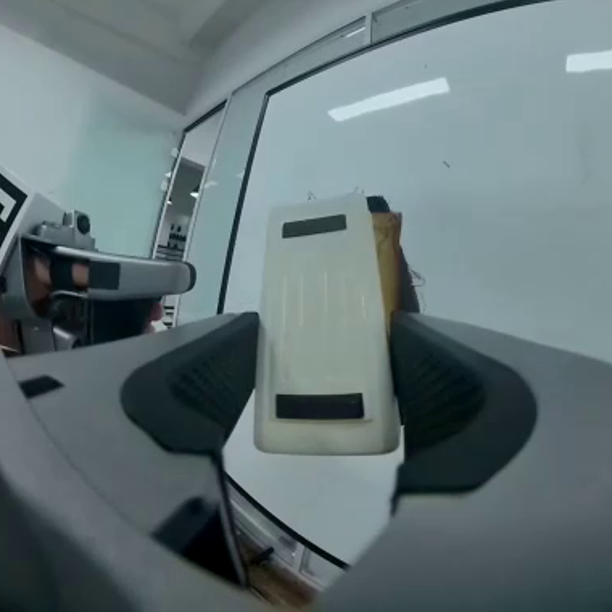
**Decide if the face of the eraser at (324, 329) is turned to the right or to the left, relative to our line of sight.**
left

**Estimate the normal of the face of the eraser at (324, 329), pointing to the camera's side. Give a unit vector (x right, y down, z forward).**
(-0.24, -0.10, -0.97)

